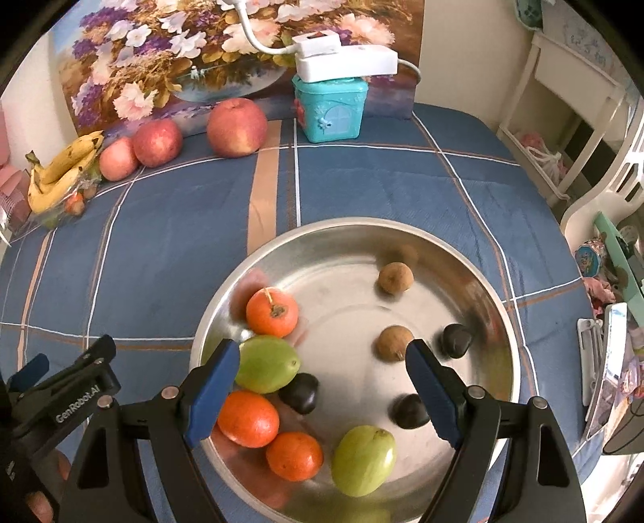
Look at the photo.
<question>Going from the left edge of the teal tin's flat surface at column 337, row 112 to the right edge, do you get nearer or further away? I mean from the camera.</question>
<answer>further away</answer>
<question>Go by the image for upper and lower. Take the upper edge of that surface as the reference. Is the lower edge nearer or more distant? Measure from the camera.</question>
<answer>more distant</answer>
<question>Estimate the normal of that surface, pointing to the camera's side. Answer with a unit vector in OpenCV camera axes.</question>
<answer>[0.28, 0.86, -0.42]</answer>
